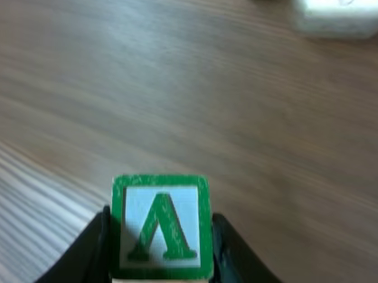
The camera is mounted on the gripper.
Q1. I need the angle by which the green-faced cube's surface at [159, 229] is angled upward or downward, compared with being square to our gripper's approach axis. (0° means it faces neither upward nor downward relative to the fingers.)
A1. 44° up

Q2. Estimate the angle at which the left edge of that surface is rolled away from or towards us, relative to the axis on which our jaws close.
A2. 0°

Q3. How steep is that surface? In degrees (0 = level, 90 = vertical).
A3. 28°

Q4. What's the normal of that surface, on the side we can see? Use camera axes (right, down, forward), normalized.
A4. x=0.07, y=-0.26, z=-0.96

